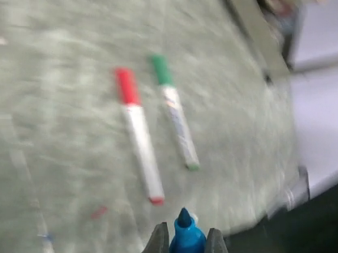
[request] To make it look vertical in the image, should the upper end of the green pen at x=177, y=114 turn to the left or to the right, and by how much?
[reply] turn it 18° to the right
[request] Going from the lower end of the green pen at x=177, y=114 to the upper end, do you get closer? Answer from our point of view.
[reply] yes
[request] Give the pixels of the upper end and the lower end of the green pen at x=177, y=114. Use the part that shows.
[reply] x=156, y=53 and x=195, y=169
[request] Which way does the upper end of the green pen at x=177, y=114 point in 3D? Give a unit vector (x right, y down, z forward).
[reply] (-0.32, -0.92, -0.24)
